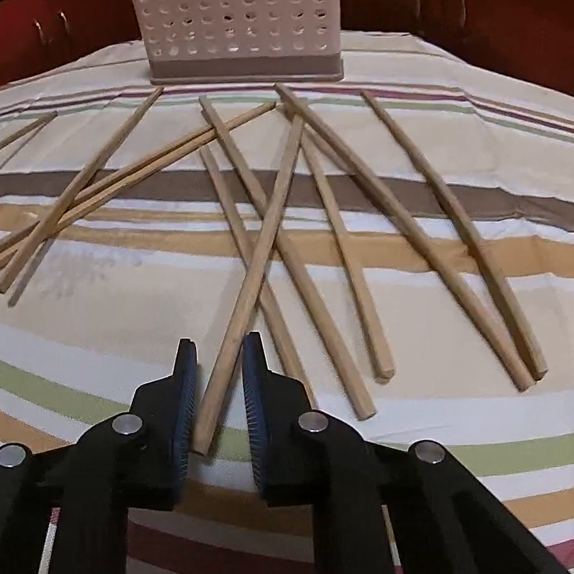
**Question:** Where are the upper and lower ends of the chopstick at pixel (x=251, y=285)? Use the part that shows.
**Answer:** (x=302, y=116) and (x=195, y=452)

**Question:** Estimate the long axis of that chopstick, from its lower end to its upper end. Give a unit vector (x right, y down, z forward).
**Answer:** x=0.19, y=-0.79, z=0.58

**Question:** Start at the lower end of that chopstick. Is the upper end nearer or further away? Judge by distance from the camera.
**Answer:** Further away.

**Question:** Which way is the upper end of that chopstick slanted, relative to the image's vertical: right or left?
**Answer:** Right.

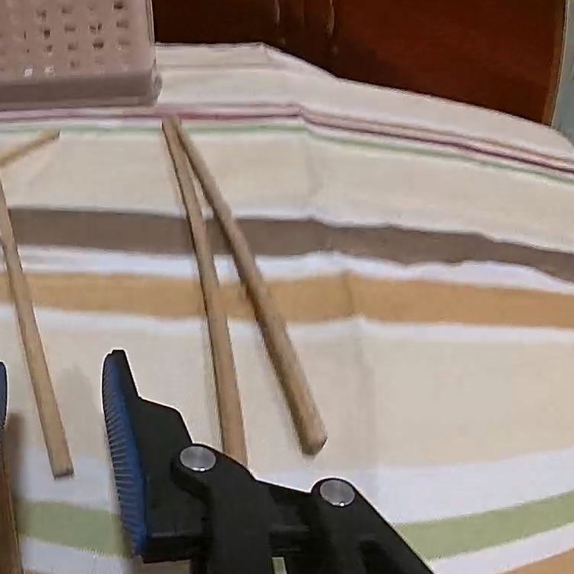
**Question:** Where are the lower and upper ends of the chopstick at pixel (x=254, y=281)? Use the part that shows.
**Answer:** (x=316, y=453) and (x=173, y=115)

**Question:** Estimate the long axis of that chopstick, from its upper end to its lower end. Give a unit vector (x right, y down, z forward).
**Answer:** x=0.34, y=0.68, z=-0.65

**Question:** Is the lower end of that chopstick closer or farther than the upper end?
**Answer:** Closer.

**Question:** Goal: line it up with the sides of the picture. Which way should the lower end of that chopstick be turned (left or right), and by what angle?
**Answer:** Turn it left by 23 degrees.

